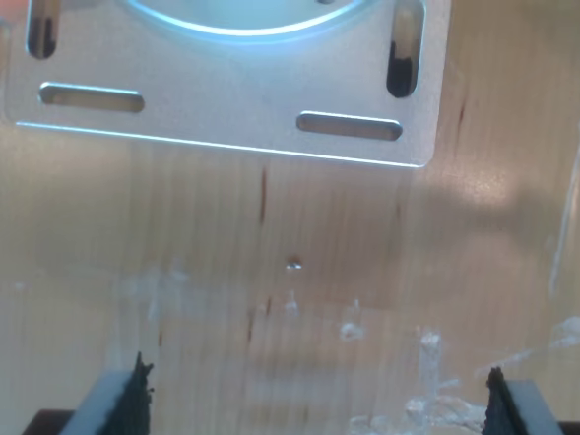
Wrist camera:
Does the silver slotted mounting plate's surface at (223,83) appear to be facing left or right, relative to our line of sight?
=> Left.
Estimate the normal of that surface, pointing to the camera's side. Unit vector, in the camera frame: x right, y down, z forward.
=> (-0.09, 0.06, -0.99)
